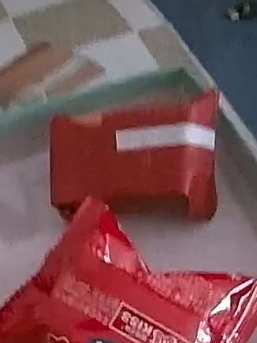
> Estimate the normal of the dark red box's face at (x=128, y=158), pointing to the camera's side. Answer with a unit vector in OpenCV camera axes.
x=-0.19, y=-0.28, z=-0.94
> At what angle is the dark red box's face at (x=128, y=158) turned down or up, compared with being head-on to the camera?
18° up
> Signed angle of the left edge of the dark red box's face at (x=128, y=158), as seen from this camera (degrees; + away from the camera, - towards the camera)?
11
